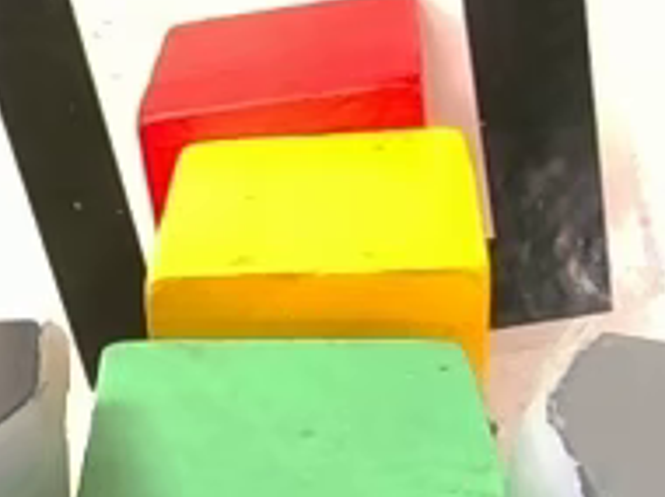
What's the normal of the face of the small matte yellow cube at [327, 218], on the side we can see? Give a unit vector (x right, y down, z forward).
(-0.07, -0.85, -0.52)
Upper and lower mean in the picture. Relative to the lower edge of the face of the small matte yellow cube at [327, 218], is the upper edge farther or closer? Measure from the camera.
farther
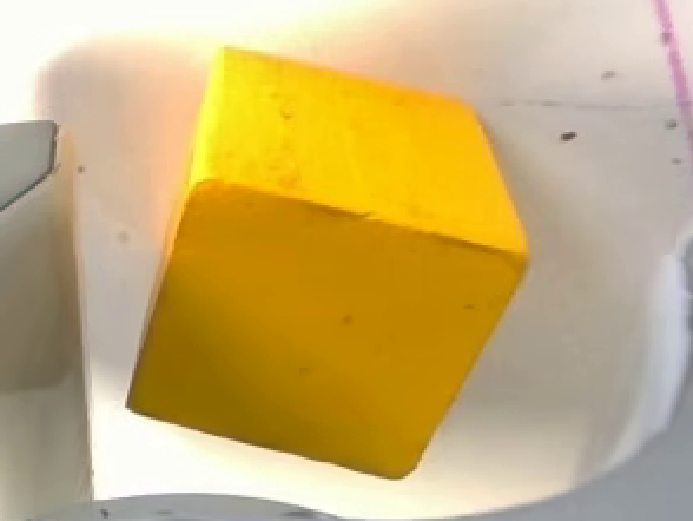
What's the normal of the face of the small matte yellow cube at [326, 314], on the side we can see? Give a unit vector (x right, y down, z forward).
(0.06, 0.54, -0.84)
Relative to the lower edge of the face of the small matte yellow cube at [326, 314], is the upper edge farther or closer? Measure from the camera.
closer
